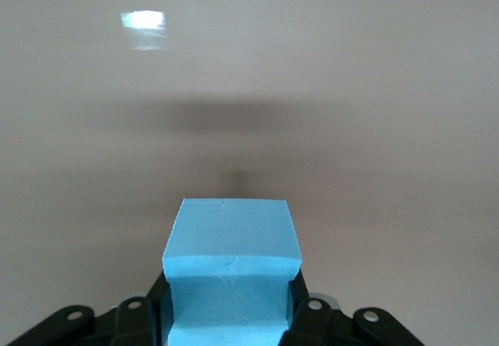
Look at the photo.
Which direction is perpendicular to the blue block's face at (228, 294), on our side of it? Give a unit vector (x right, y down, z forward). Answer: (0.05, 0.24, -0.97)
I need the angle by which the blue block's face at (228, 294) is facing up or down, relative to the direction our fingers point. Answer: Down by 7°
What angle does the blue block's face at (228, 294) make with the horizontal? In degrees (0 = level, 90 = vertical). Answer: 7°
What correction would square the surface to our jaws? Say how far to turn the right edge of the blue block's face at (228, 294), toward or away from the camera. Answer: Turn it toward the camera by 3°
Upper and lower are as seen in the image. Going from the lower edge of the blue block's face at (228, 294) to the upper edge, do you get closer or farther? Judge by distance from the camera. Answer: Closer
